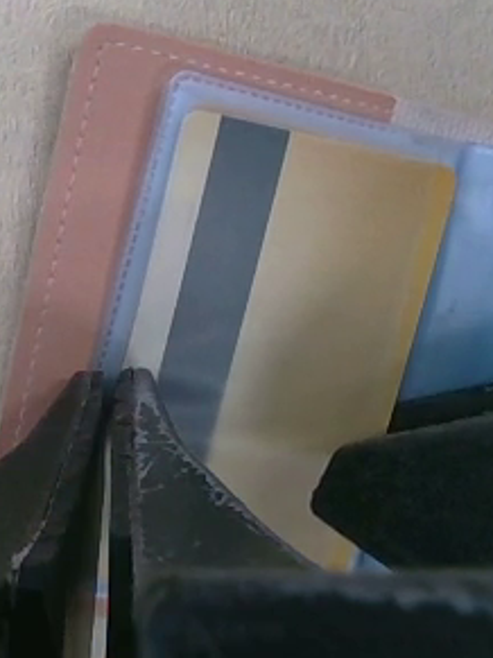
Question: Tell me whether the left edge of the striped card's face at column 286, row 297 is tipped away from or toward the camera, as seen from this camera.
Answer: Toward.

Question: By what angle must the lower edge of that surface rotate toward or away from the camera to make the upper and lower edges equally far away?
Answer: Turn it toward the camera by 15°.

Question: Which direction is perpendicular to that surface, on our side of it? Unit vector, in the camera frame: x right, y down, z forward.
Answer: [0.27, 0.28, -0.92]

